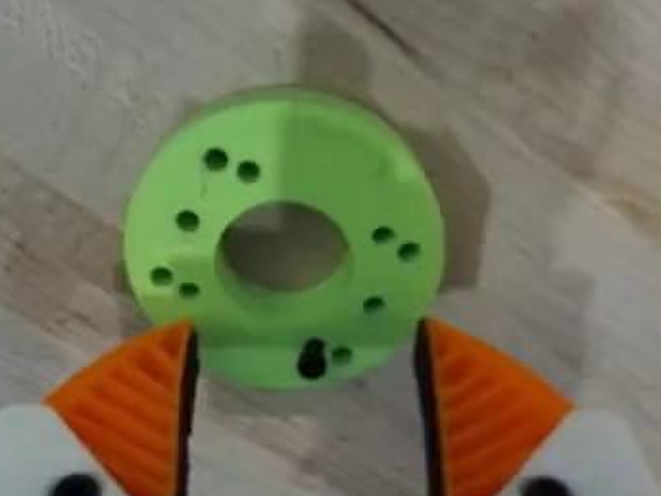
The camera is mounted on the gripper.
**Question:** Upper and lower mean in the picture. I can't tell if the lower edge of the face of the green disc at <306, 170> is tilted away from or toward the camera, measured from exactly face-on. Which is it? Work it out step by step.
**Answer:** Normal (right, down, forward): [0.04, 0.44, -0.90]
Result: away from the camera

